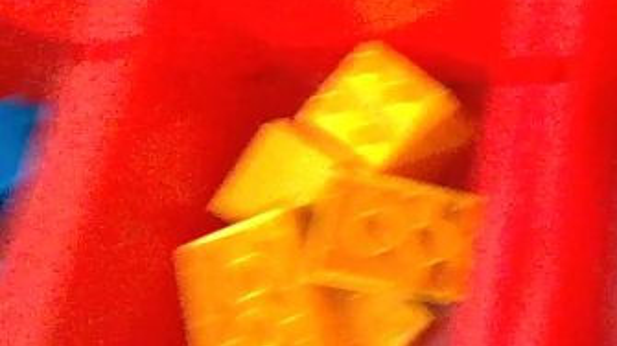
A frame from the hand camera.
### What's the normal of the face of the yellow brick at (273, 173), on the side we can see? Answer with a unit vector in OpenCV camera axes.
(-0.48, -0.26, -0.84)

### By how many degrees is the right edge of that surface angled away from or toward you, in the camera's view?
toward me by 32°

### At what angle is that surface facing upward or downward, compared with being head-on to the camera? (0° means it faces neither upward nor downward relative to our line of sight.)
upward by 18°

